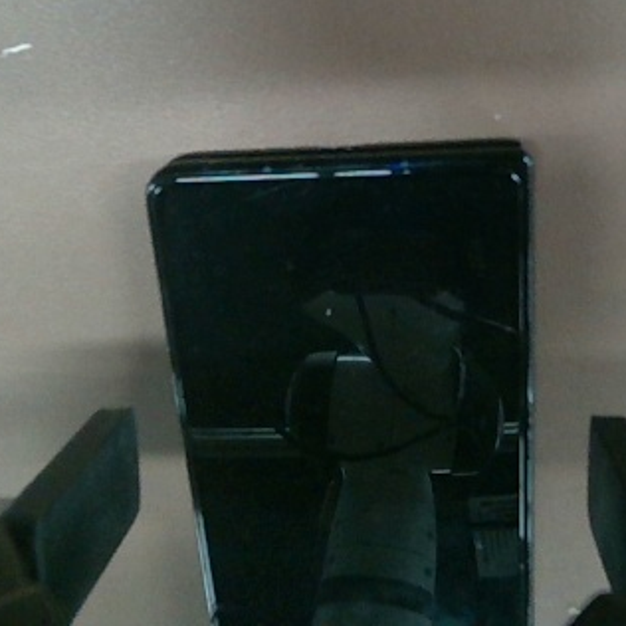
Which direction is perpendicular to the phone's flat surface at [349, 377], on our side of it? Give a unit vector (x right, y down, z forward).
[-0.12, 0.44, -0.89]
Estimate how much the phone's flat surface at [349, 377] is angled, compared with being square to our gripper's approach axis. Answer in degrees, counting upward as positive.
-8
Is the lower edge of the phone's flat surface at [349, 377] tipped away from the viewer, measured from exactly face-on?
Yes
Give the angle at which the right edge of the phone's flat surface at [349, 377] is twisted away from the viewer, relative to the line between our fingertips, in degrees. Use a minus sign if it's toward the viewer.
0
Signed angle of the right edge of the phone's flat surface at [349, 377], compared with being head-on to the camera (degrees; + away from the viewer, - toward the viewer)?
-5
